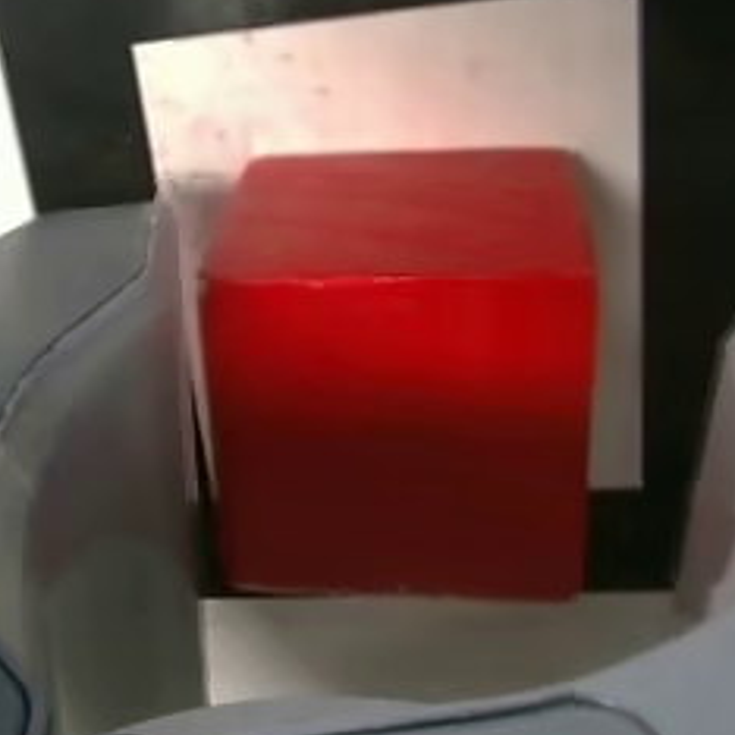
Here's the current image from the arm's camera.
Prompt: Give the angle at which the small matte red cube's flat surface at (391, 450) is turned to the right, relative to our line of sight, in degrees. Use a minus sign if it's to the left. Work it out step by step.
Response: Normal (right, down, forward): (-0.04, 0.41, -0.91)
Result: -2

